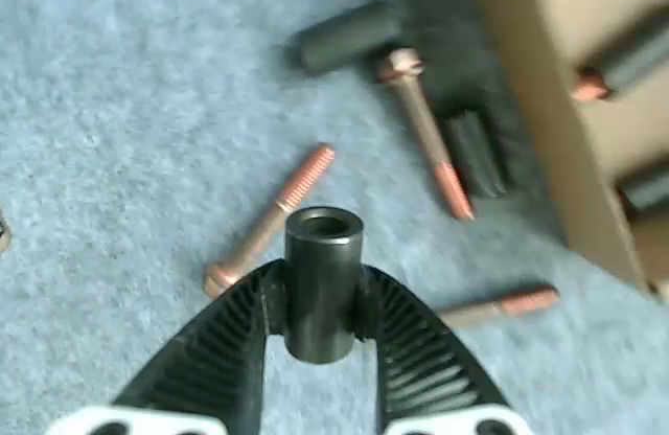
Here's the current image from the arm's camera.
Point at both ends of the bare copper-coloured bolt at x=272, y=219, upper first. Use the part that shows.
x=329, y=145 and x=212, y=298
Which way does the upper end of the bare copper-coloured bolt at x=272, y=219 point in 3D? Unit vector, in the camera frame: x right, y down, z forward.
x=0.61, y=-0.79, z=-0.11
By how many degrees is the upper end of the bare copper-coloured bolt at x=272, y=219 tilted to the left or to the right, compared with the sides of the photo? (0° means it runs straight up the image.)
to the right by 37 degrees
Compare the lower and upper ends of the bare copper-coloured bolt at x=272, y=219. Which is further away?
the lower end
